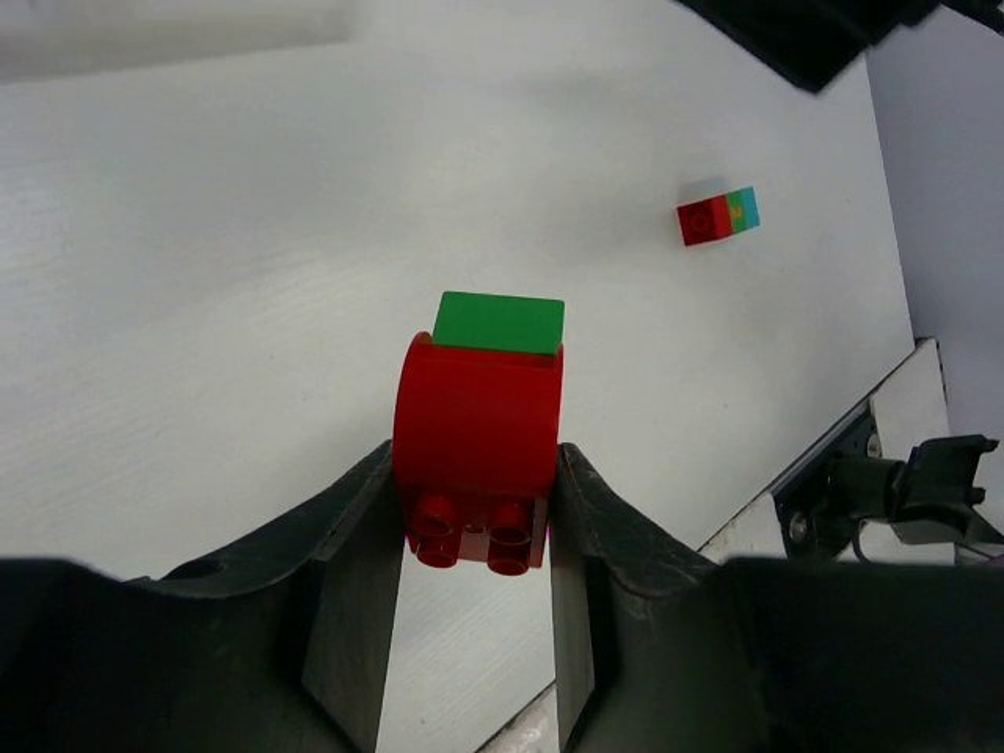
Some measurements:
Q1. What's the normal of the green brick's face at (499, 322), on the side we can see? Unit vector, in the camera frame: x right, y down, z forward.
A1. [-0.01, -0.67, -0.74]

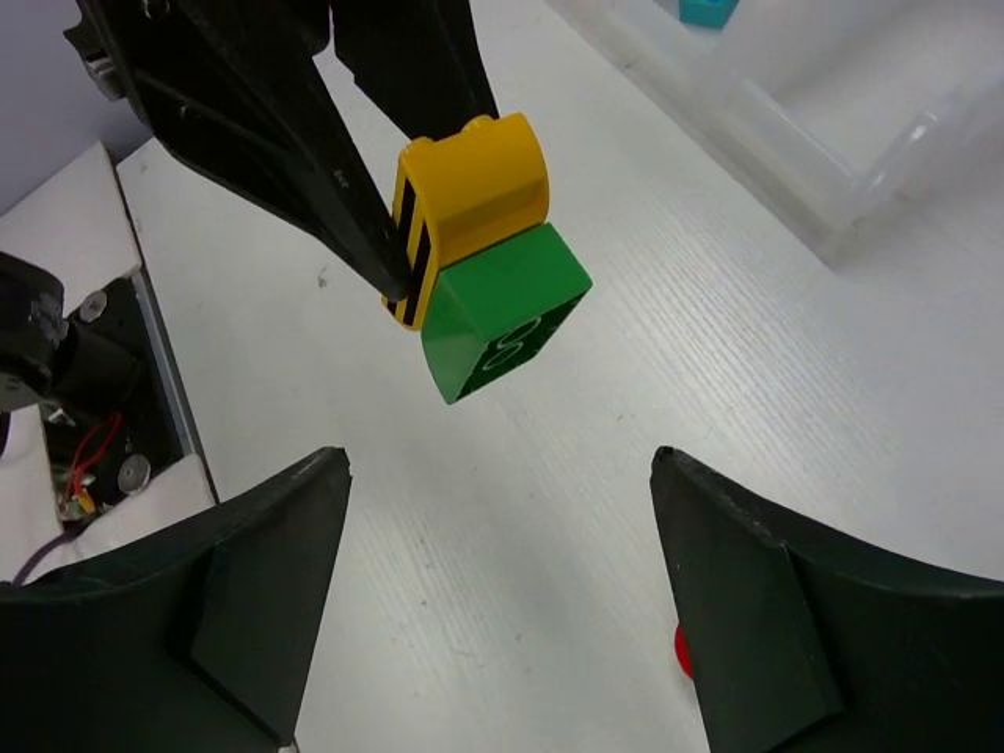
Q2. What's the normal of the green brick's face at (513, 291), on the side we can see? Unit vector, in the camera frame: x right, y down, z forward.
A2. [0.27, -0.21, -0.94]

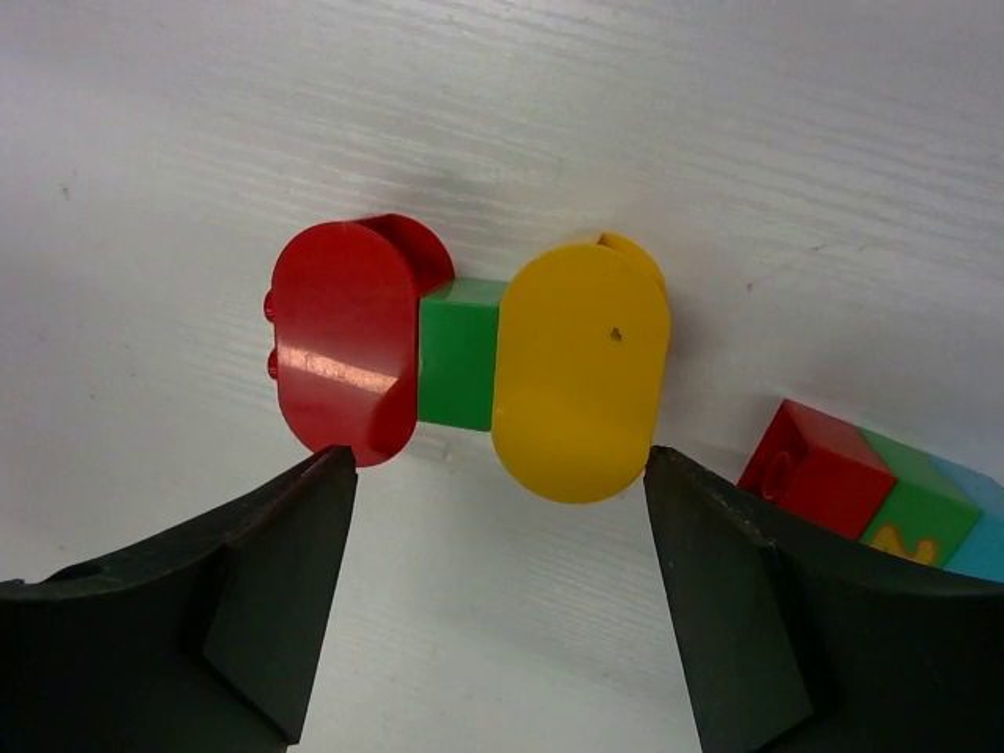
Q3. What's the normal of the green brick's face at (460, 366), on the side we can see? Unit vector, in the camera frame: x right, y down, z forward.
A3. [-0.19, 0.30, -0.94]

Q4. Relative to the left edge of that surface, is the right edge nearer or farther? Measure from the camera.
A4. Nearer

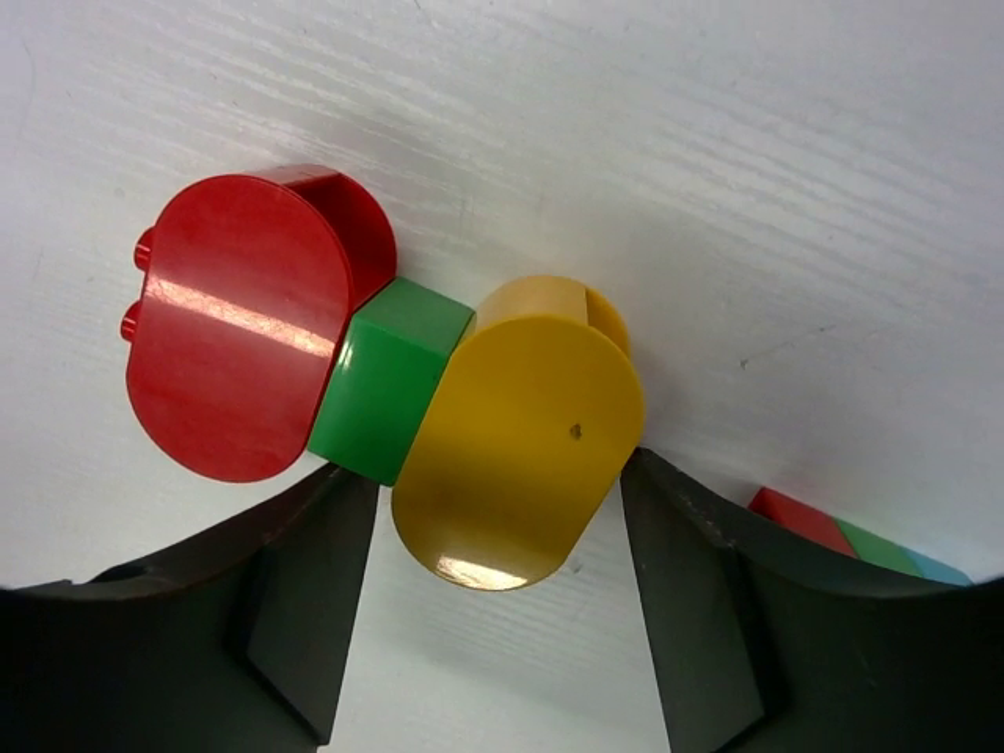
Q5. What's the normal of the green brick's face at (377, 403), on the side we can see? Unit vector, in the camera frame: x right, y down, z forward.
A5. [-0.07, 0.32, -0.95]

